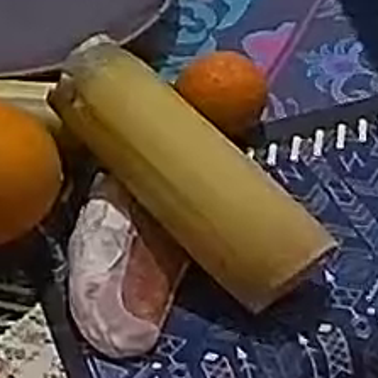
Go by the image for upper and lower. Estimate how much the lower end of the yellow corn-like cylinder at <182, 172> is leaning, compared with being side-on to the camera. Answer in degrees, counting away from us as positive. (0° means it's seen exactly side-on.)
-8
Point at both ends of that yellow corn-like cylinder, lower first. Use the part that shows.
<294, 285> and <70, 54>
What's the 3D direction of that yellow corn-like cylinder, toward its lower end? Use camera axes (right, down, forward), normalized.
(0.67, 0.74, -0.11)
